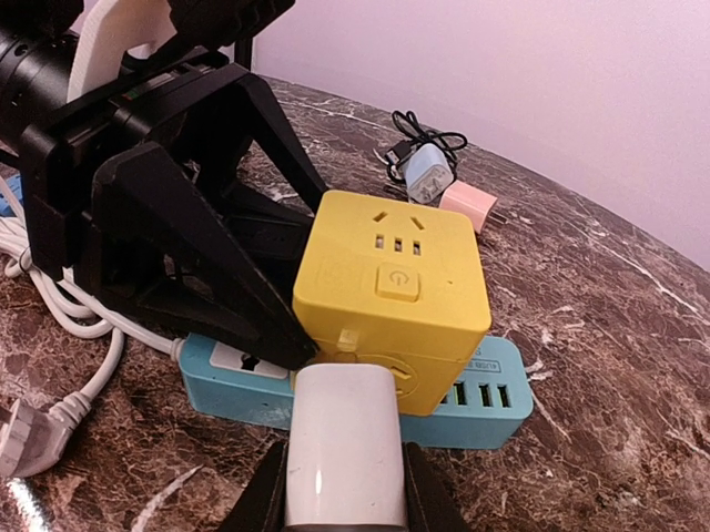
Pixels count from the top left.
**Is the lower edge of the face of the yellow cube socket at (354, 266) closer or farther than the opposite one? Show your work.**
Normal (right, down, forward): x=0.12, y=-0.71, z=-0.69
Result: Closer

